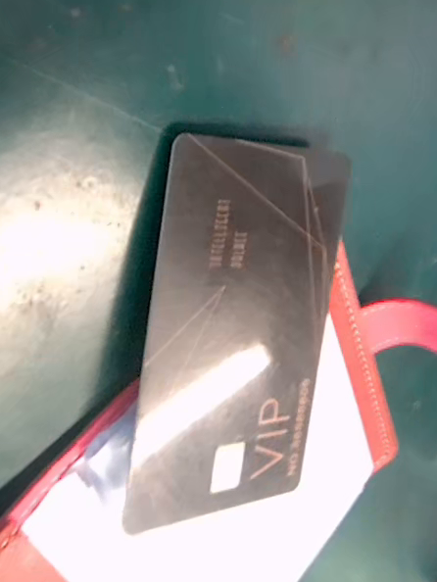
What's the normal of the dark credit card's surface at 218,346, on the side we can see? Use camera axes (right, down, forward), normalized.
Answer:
x=0.54, y=0.42, z=-0.73
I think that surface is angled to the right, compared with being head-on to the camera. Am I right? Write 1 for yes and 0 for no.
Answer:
1
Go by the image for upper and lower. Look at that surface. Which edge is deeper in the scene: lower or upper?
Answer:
the lower edge
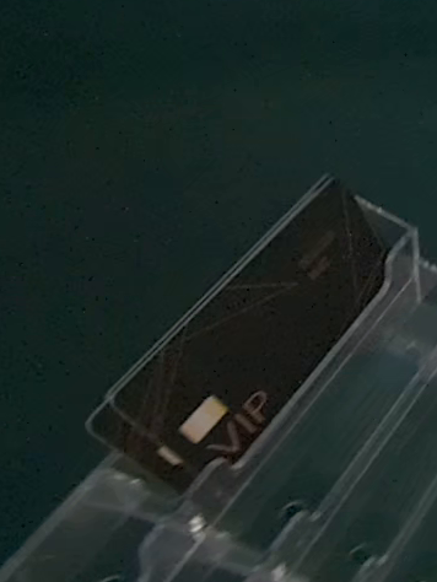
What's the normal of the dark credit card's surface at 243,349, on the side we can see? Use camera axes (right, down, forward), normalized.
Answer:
x=0.58, y=0.09, z=-0.81
